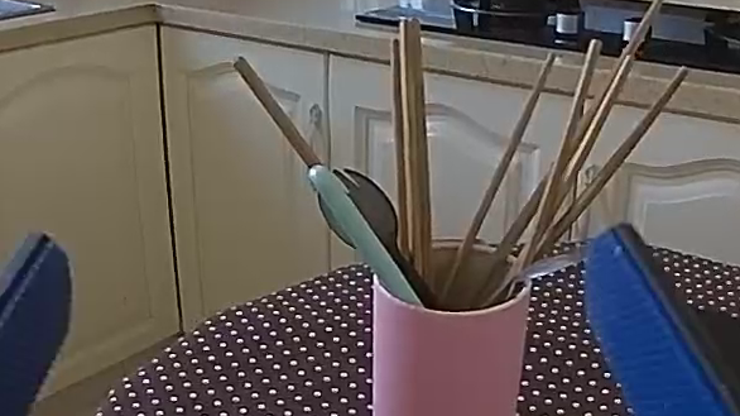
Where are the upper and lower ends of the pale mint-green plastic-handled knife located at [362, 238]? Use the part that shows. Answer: [309, 167] and [416, 308]
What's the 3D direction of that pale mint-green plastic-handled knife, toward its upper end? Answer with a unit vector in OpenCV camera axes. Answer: (-0.58, -0.79, -0.19)
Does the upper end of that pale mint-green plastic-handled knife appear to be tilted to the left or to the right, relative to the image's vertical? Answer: Left.
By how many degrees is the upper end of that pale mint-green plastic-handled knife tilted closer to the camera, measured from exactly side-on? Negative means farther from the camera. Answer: 13
